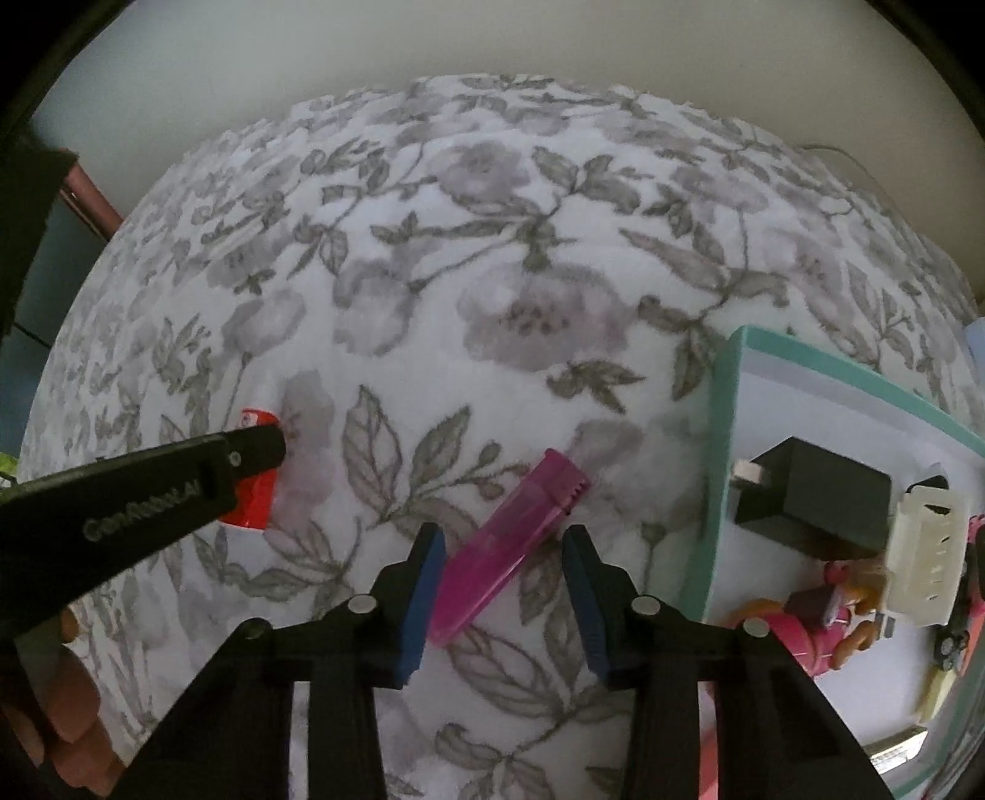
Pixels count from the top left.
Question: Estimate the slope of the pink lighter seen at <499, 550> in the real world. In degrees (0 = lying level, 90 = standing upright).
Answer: 0°

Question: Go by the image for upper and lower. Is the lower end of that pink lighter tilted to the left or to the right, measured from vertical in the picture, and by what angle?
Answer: to the left by 39°

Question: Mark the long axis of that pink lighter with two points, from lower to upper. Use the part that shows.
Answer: <426, 638> and <569, 459>

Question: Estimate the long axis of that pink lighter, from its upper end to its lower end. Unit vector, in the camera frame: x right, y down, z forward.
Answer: x=-0.62, y=0.75, z=-0.22

